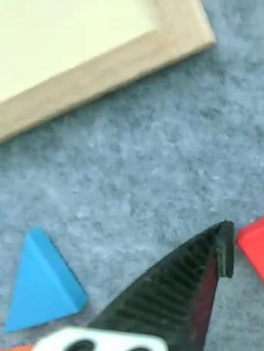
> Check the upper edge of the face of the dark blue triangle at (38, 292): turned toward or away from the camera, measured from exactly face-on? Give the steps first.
Normal (right, down, forward): (-0.34, 0.30, -0.89)
Result: toward
